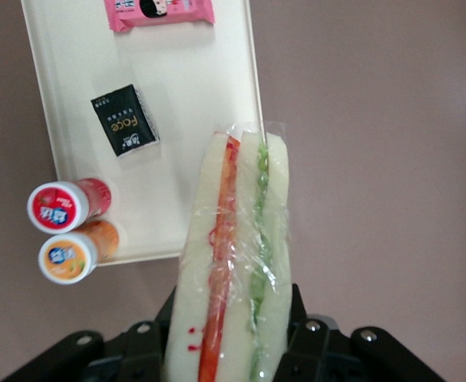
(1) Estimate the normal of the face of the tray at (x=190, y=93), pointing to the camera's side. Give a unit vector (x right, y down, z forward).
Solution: (-0.02, 0.12, -0.99)
